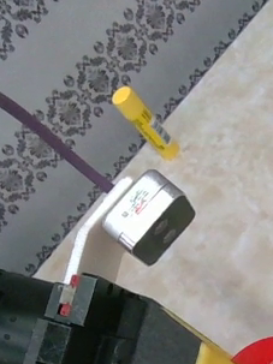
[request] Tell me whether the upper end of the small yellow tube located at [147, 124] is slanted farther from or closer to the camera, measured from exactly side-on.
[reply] Closer to the camera
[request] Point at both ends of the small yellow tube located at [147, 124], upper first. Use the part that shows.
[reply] [117, 89] and [175, 156]
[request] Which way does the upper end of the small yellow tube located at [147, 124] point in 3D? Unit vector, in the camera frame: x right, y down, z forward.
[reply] [-0.58, -0.56, -0.60]
